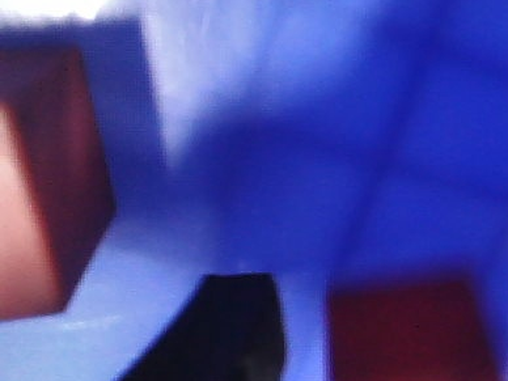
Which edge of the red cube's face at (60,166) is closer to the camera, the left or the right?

left

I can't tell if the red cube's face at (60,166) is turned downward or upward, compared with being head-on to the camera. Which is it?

up

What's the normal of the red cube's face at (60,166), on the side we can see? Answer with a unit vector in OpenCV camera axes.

[0.99, -0.11, -0.11]

